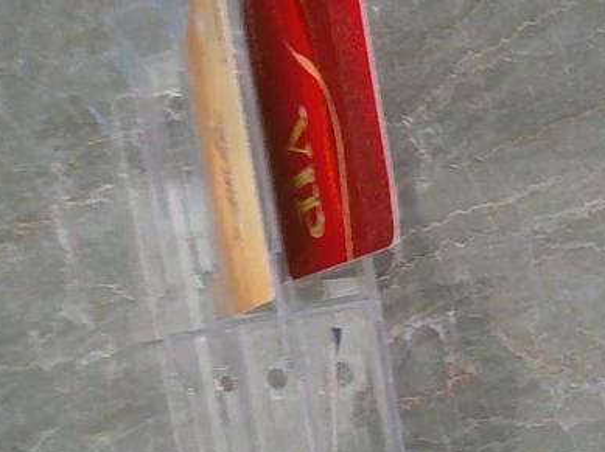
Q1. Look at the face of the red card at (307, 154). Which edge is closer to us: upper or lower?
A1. The upper edge

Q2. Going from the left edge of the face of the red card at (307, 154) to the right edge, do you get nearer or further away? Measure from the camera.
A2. Nearer

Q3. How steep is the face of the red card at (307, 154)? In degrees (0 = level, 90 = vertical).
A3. 47 degrees

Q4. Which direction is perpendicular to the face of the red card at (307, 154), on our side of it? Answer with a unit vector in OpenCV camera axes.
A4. x=-0.84, y=0.14, z=-0.52

